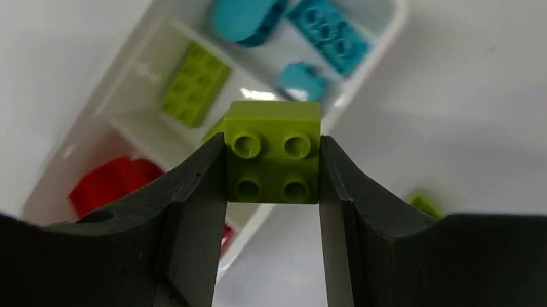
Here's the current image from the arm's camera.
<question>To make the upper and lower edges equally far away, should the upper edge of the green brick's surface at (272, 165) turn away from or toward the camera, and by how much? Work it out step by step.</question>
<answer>Normal (right, down, forward): [-0.02, 0.36, -0.93]
Result: Turn it 23 degrees away from the camera</answer>
